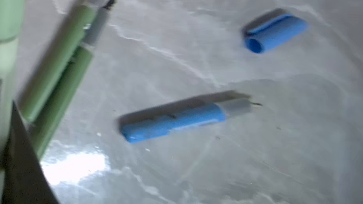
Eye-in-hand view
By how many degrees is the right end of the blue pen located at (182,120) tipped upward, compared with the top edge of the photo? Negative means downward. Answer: 15
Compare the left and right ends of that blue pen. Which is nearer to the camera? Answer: Left
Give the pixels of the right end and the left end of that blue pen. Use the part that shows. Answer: (251,102) and (122,136)
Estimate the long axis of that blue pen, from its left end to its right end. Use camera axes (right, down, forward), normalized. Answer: x=0.68, y=-0.26, z=0.69
